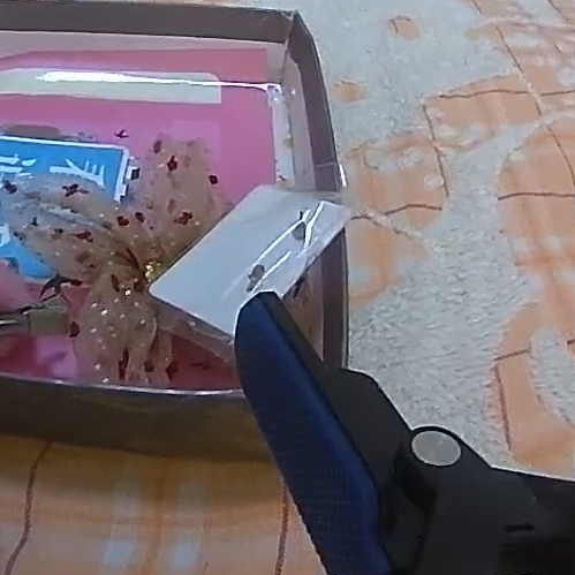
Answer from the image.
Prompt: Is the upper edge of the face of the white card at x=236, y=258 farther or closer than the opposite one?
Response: farther

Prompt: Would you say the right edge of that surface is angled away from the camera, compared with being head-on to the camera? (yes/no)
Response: no

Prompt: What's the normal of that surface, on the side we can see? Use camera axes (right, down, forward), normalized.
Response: [-0.13, -0.70, -0.70]

